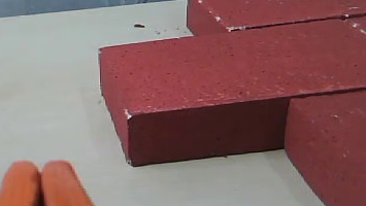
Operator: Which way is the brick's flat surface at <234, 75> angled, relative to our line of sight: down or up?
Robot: Up
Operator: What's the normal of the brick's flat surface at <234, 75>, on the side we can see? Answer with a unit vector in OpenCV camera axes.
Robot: [0.05, -0.84, -0.54]
